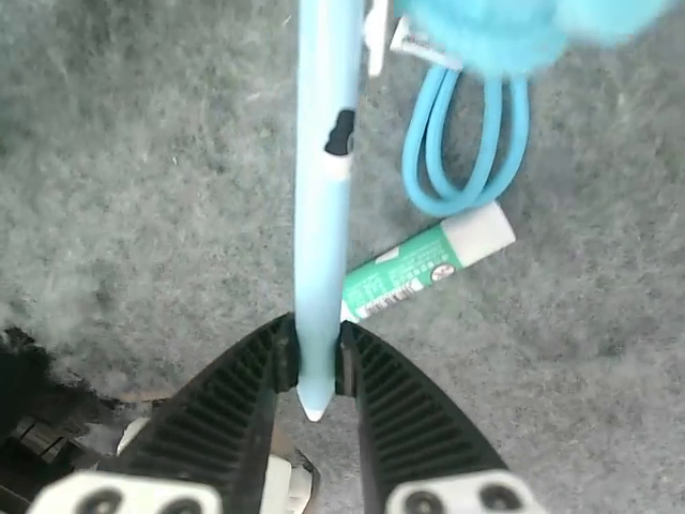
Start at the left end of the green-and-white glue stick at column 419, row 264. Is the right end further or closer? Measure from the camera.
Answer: closer
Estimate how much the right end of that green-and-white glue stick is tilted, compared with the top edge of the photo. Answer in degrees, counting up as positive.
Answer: 28
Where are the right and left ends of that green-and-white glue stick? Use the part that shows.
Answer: column 506, row 218 and column 336, row 308
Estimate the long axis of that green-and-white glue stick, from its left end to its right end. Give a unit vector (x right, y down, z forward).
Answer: (0.84, -0.47, -0.26)
